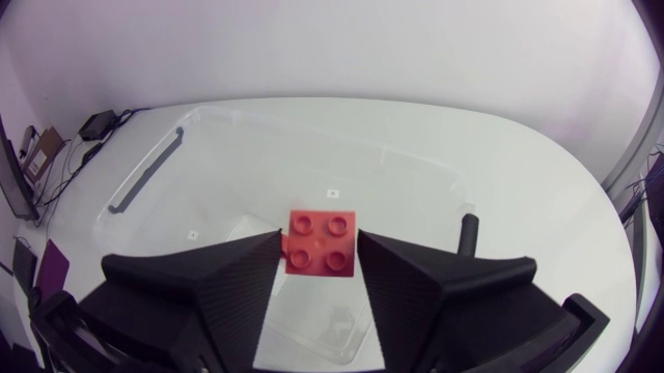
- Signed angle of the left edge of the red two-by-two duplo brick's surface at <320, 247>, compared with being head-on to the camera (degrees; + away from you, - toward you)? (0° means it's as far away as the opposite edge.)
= 3
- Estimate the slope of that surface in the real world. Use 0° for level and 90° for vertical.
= 21 deg
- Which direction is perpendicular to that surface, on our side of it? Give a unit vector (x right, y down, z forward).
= x=0.00, y=-0.28, z=-0.96
